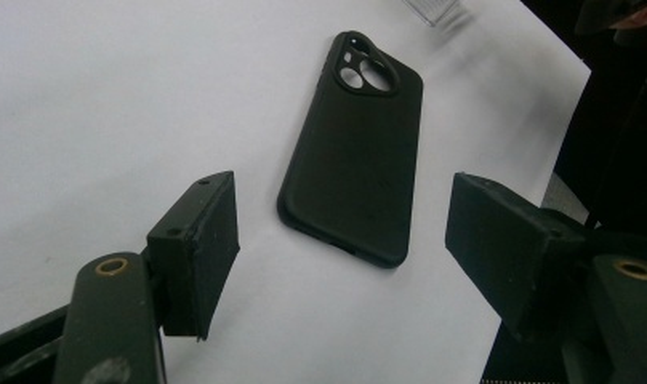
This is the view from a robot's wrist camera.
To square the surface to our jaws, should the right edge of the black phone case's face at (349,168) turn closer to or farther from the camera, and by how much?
turn it 23° closer to the camera
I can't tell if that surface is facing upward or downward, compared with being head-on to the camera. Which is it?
up
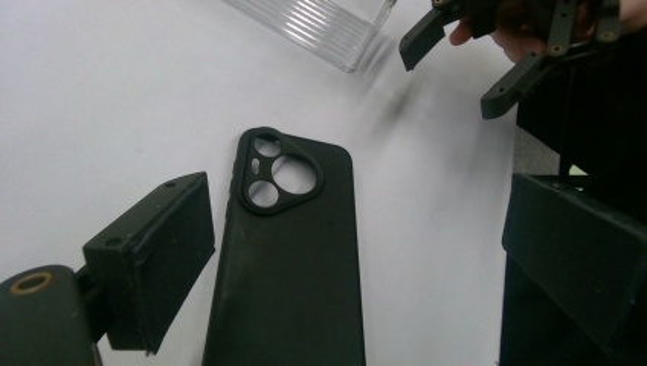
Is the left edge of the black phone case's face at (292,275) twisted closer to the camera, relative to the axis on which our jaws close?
yes
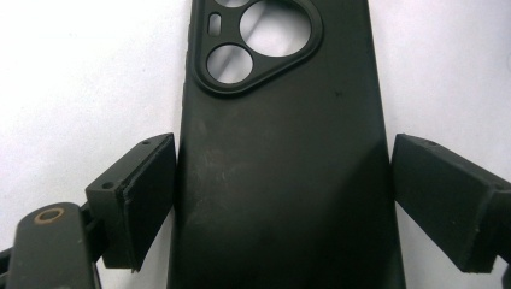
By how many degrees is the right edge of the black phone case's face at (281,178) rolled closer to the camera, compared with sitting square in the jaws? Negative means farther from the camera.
-1
